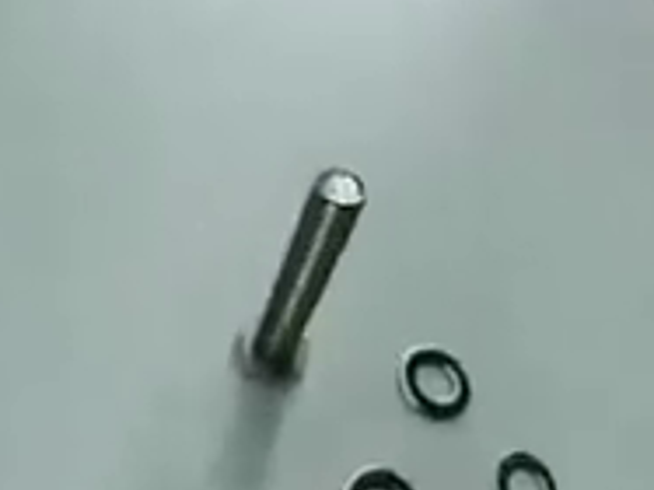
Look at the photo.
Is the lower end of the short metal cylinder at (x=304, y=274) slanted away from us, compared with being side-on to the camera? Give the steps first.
Ends: lower (x=260, y=377); upper (x=346, y=170)
Axis, upper to lower (right, down, forward): x=-0.27, y=0.61, z=0.74
Result: Yes.

